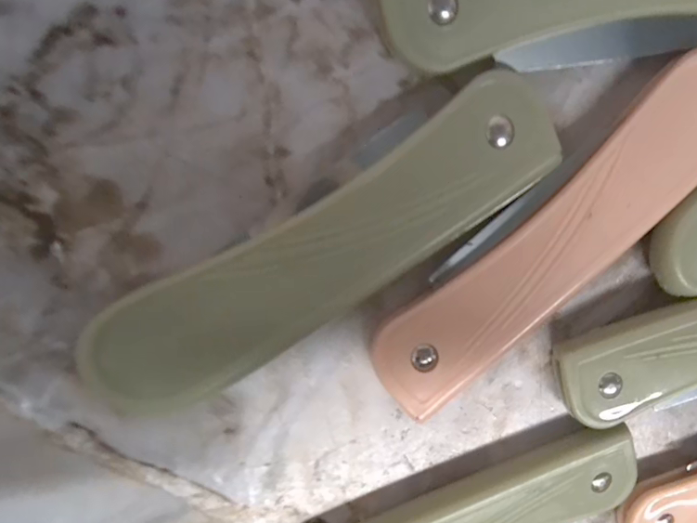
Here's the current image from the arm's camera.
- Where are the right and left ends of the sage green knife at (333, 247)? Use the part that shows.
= (544, 108) and (101, 402)
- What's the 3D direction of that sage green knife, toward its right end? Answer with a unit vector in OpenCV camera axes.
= [0.84, -0.55, 0.00]
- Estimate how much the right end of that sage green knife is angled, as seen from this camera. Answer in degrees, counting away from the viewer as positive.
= -1
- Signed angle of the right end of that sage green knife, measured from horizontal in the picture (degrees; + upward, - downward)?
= 34
